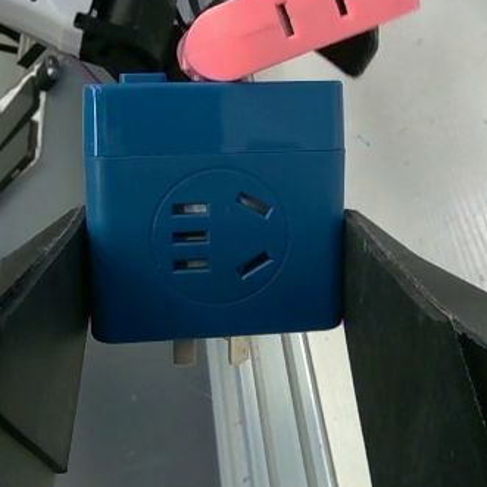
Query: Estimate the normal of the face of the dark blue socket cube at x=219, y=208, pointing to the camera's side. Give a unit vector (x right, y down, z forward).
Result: x=0.13, y=0.28, z=-0.95
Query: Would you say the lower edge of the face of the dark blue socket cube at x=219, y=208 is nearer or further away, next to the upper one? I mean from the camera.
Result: Further away
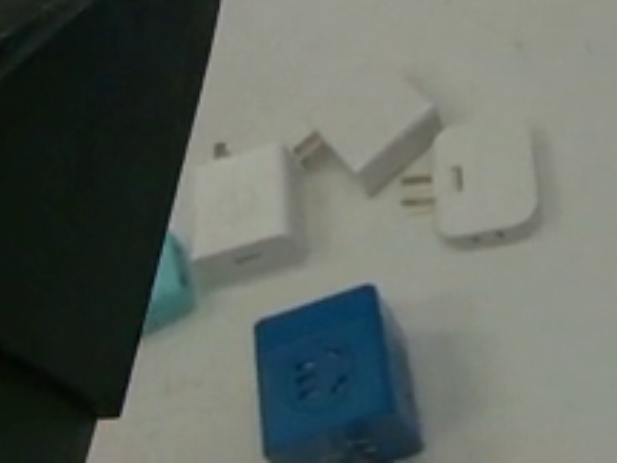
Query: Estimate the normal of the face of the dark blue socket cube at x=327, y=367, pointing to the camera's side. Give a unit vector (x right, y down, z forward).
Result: x=-0.35, y=-0.41, z=-0.84
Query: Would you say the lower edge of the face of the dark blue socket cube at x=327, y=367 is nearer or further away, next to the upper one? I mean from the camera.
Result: Nearer
